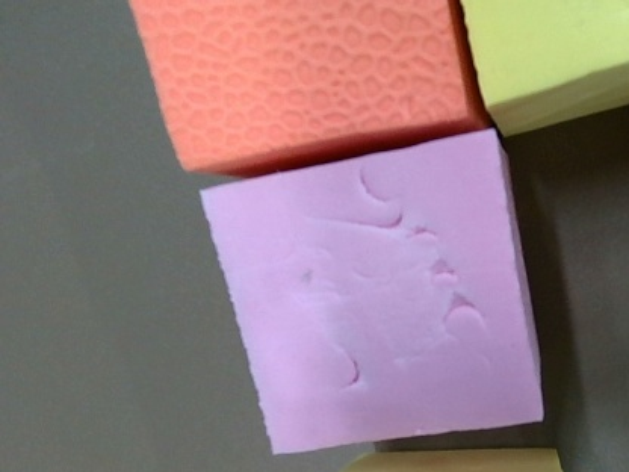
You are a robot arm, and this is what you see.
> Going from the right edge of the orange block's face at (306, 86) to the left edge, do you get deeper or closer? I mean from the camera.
Deeper
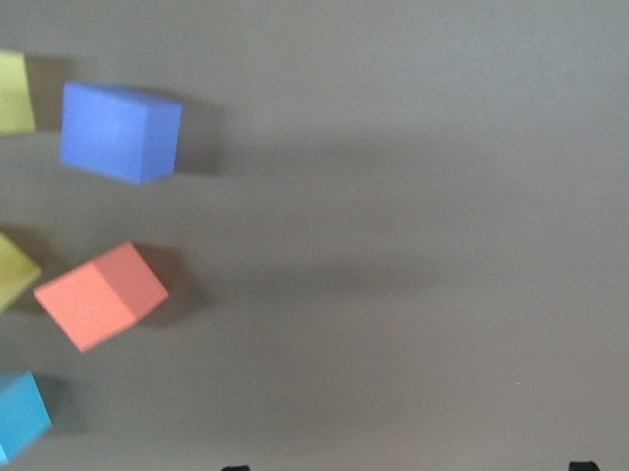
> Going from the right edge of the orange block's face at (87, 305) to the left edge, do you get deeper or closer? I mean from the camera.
Deeper
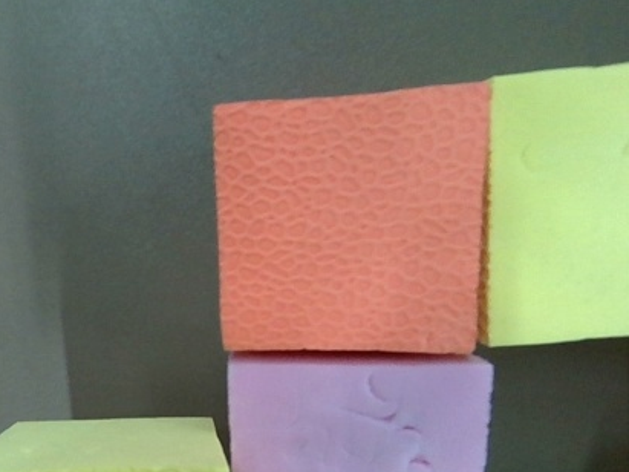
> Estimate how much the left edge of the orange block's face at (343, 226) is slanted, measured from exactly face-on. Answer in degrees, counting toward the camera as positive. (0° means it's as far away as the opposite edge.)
7
